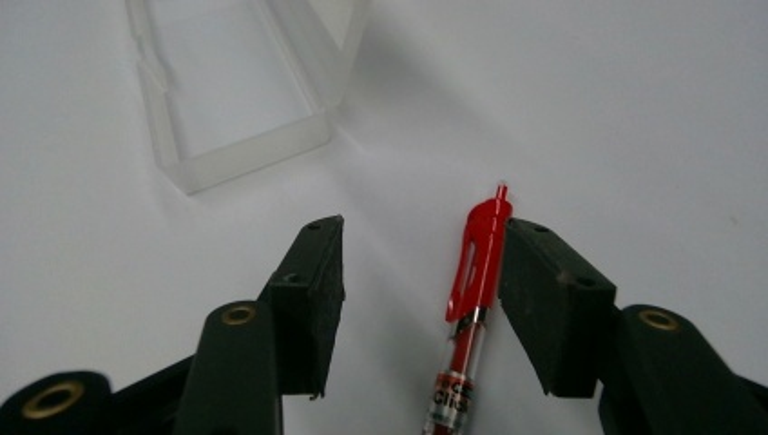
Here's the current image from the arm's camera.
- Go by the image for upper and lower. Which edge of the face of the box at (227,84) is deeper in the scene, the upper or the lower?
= The upper edge.
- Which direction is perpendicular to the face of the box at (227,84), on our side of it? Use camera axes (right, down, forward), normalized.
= [-0.06, -0.50, -0.87]
